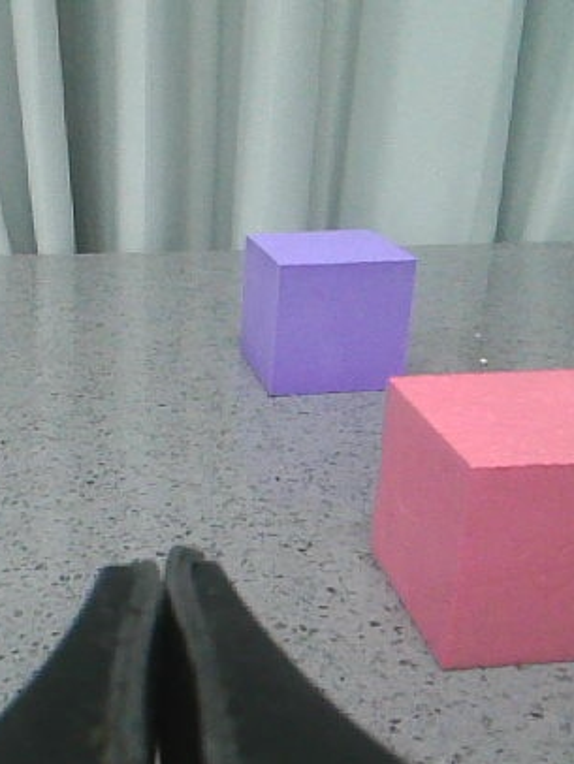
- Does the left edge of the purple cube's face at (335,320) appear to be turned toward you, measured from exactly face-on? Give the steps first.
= Normal (right, down, forward): (0.26, 0.37, -0.89)
Result: Yes
